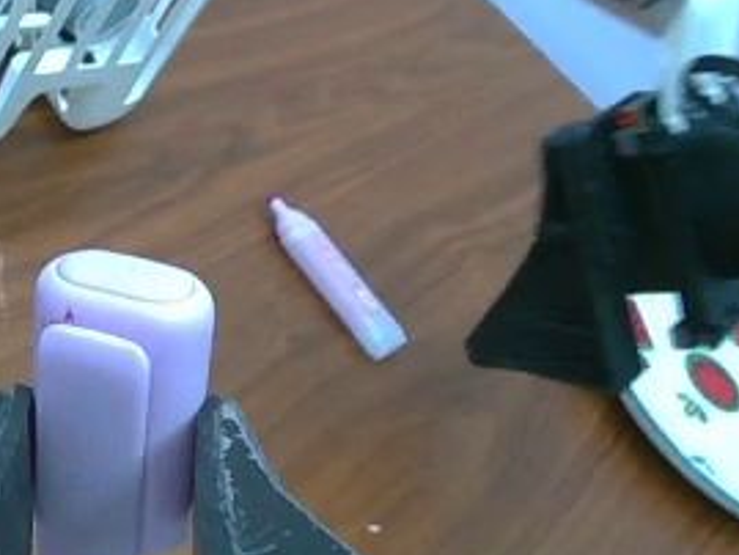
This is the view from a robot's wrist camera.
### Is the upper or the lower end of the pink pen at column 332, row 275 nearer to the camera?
lower

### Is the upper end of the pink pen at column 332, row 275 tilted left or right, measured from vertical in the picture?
left

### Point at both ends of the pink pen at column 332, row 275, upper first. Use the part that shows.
column 272, row 200 and column 394, row 352

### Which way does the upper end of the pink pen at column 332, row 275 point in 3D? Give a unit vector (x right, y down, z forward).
x=-0.62, y=-0.76, z=0.19

